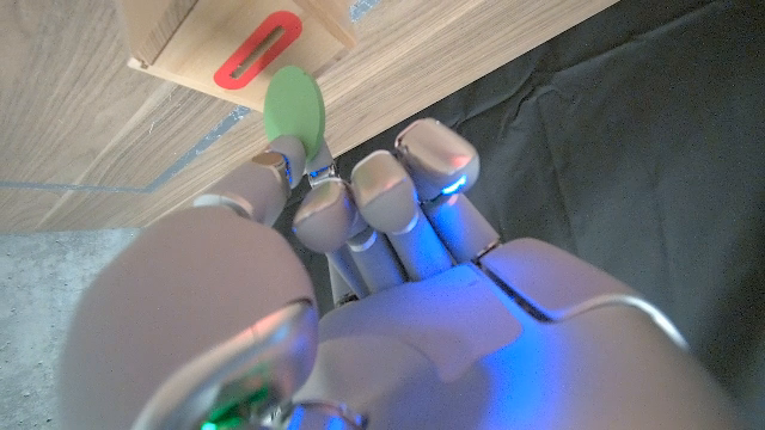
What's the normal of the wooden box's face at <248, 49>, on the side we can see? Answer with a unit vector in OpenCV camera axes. x=0.31, y=0.94, z=-0.13
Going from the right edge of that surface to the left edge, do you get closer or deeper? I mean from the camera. closer
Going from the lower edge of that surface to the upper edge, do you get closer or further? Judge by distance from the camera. closer
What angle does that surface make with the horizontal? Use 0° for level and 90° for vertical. 2 degrees
